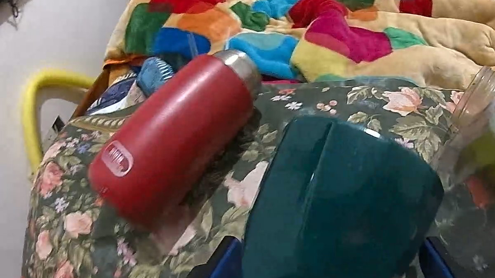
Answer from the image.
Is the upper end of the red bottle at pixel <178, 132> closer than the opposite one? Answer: no
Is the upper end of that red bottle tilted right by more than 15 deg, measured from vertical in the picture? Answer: yes
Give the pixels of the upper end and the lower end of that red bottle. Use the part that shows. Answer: <248, 57> and <121, 216>
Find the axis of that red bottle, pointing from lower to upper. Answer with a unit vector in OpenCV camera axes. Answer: (0.55, -0.74, 0.38)
